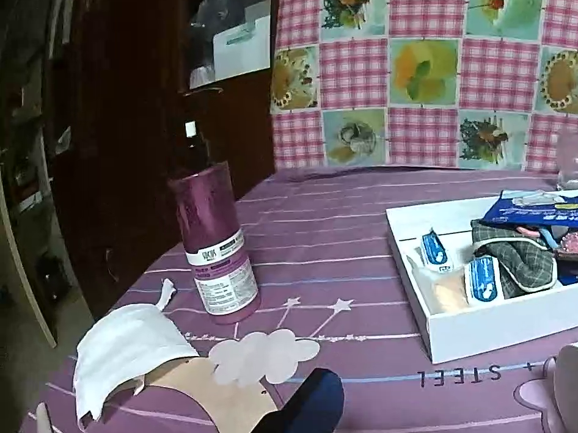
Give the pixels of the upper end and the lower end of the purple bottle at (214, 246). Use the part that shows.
(198, 168) and (237, 321)
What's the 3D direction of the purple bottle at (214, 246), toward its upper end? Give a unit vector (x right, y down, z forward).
[-0.19, -0.95, -0.26]
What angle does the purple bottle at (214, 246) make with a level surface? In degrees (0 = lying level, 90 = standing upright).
87 deg.
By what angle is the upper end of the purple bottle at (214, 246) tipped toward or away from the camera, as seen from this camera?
17 deg toward.
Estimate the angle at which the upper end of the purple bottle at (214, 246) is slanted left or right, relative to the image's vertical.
14 deg left.
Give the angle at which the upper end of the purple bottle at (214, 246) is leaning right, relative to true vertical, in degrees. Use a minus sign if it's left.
2
